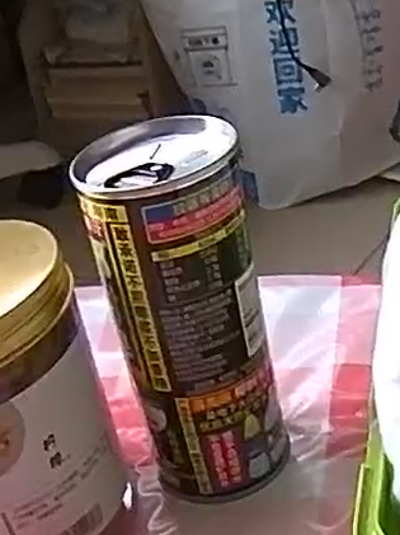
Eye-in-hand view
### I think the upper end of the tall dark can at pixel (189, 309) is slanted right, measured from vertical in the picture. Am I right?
No

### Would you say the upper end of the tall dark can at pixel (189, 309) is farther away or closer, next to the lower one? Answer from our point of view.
Closer

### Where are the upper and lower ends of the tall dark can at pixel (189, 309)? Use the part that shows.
(149, 120) and (233, 498)

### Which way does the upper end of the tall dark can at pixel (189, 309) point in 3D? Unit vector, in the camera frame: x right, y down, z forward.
[-0.18, -0.86, -0.48]

